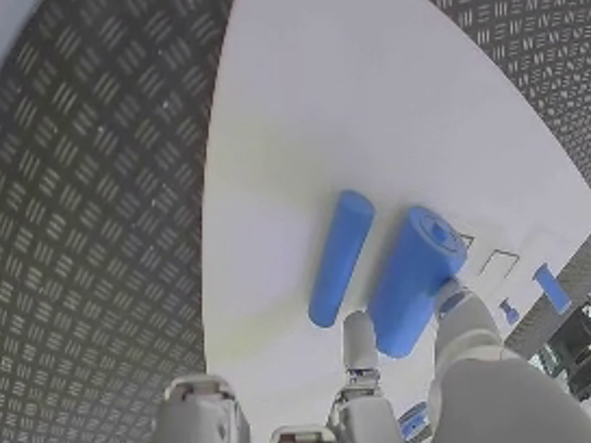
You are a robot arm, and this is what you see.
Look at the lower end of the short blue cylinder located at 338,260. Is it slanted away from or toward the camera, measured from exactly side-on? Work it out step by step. Ends: lower 318,326; upper 361,195
Axis, upper to lower (right, down, forward): [-0.22, 0.83, 0.51]
Result: Away
